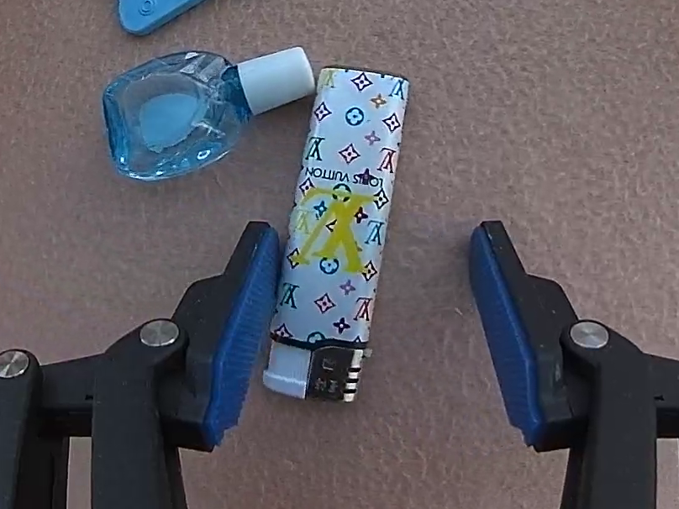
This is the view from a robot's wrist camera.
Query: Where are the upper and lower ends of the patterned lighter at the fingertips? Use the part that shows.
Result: column 367, row 70 and column 309, row 399
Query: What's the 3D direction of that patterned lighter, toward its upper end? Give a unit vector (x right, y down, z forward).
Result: x=0.17, y=-0.98, z=-0.03
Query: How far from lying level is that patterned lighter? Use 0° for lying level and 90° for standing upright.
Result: 0 degrees.
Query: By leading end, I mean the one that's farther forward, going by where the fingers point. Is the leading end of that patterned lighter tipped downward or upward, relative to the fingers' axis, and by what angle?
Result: Up by 60 degrees.
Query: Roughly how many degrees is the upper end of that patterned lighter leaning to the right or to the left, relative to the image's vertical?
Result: Right by 10 degrees.
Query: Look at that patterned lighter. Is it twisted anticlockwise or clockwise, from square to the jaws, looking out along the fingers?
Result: Clockwise.
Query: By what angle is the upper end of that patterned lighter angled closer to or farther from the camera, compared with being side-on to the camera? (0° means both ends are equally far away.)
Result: 0 degrees.
